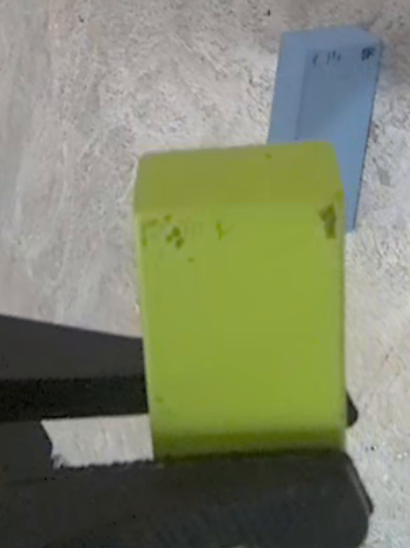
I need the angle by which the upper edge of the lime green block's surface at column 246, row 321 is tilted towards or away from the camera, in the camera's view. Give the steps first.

Normal (right, down, forward): x=-0.16, y=0.53, z=-0.83
Result: Towards by 35 degrees

